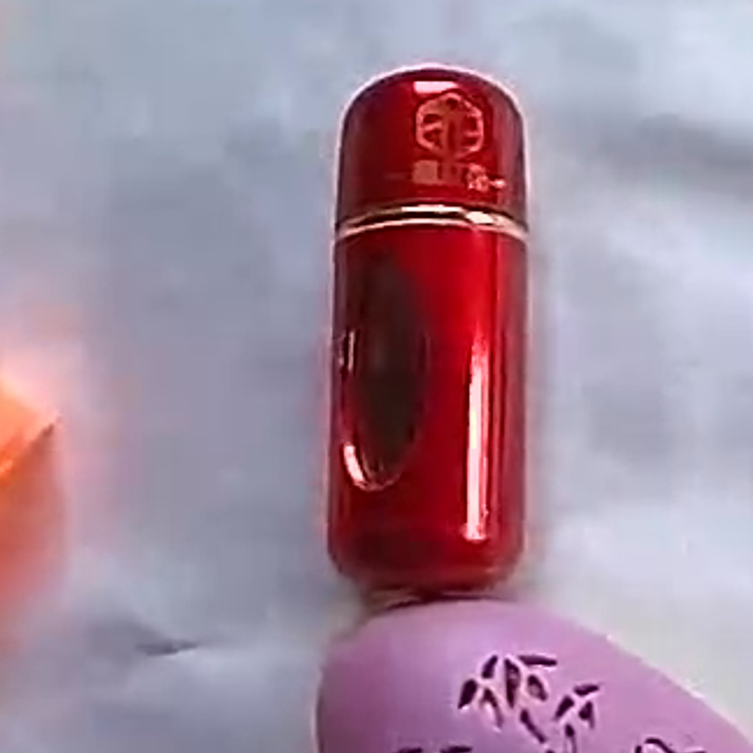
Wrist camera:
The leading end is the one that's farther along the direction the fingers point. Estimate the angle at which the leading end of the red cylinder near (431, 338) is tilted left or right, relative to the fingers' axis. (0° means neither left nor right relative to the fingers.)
2° right
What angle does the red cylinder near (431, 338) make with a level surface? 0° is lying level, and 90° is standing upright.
0°
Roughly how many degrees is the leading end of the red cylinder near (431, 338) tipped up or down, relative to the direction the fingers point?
35° up
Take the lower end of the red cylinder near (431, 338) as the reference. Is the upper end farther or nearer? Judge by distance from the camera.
Farther
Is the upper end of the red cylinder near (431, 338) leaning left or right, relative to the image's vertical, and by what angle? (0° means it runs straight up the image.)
1° right
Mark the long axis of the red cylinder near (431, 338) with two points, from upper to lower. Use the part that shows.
(433, 68) and (427, 605)
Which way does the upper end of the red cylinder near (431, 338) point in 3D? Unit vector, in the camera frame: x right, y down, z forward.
(0.02, -0.98, 0.20)
